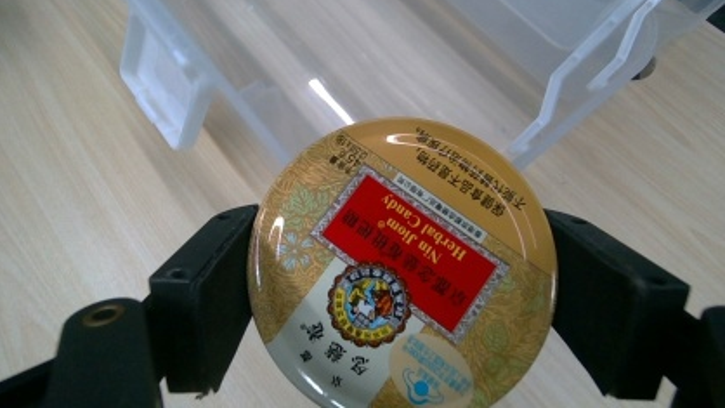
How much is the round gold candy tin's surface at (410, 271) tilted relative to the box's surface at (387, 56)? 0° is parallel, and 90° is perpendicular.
10 deg
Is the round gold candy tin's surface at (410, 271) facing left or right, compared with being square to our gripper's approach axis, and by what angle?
Left by 4 deg
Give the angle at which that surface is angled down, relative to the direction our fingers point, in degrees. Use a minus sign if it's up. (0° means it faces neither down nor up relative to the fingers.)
-29
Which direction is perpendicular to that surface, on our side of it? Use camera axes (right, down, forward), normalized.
[-0.03, -0.18, -0.98]
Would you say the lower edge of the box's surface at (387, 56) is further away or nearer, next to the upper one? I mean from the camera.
Nearer
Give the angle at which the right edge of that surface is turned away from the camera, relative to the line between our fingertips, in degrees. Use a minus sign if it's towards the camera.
1
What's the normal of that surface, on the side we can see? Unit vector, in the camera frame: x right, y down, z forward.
[0.05, -0.32, -0.95]
